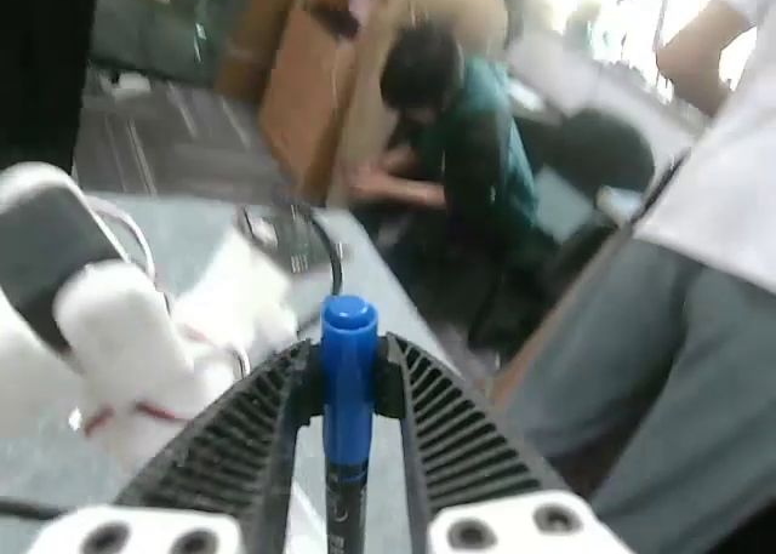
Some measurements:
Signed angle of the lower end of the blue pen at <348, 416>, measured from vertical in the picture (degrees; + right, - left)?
-1
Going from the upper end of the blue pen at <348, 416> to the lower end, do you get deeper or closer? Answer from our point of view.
deeper
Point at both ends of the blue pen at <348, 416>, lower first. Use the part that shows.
<345, 553> and <350, 296>
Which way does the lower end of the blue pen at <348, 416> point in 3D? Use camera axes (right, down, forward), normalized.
(-0.05, 0.86, 0.52)
